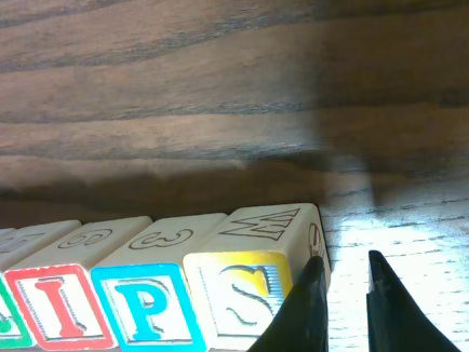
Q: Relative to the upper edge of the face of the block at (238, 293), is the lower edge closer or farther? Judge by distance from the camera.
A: farther
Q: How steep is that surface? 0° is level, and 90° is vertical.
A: 3°
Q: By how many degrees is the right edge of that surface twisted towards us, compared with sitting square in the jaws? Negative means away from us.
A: 9
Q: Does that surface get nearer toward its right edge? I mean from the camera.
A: yes
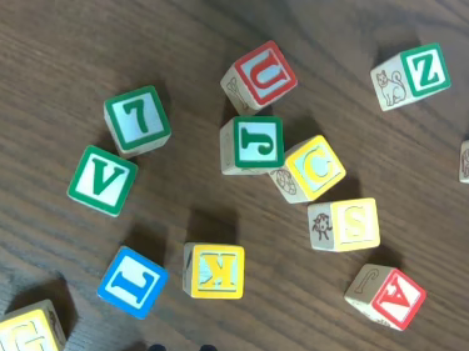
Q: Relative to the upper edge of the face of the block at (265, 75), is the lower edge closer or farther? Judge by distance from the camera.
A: closer
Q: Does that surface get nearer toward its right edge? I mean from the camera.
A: no
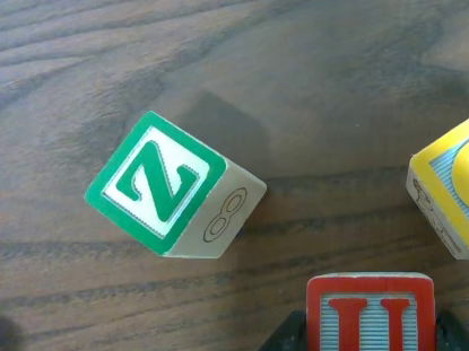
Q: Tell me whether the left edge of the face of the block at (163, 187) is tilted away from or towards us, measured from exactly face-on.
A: away from us
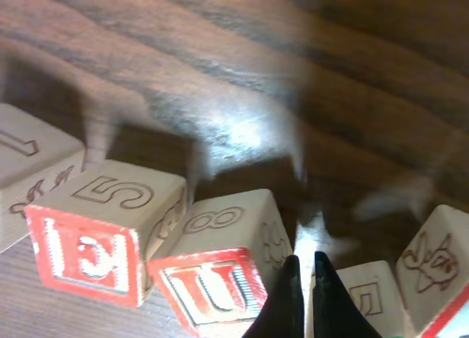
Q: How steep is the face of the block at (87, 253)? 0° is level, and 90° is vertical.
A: 2°
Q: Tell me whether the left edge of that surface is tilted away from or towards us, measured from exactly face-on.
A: away from us
